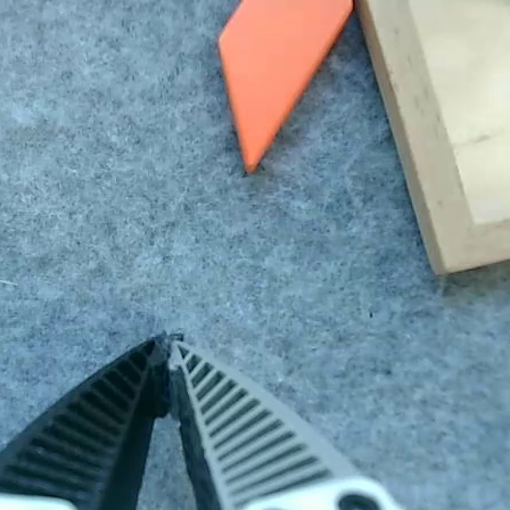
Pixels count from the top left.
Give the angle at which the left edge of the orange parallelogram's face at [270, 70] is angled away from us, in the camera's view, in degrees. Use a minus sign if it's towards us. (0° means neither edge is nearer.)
-3
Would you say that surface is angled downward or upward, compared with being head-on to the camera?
upward
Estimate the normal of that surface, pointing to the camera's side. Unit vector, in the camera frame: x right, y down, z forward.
(0.03, -0.11, -0.99)
